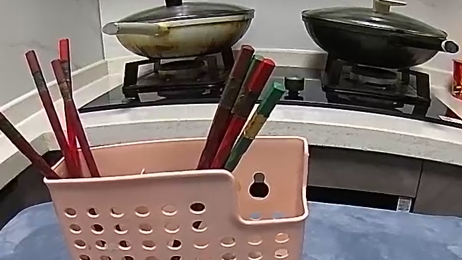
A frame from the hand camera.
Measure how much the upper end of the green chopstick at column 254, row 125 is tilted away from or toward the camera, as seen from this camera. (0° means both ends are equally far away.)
toward the camera by 35°
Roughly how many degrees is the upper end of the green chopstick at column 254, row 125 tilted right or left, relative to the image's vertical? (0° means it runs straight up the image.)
right by 33°
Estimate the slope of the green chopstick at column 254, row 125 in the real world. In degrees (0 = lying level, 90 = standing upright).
58°
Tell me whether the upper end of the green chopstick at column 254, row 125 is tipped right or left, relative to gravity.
right
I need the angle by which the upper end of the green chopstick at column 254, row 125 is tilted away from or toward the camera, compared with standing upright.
toward the camera by 21°
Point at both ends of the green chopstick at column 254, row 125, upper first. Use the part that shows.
column 282, row 82 and column 226, row 170
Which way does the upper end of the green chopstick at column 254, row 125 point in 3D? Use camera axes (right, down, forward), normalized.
[0.39, -0.71, -0.59]
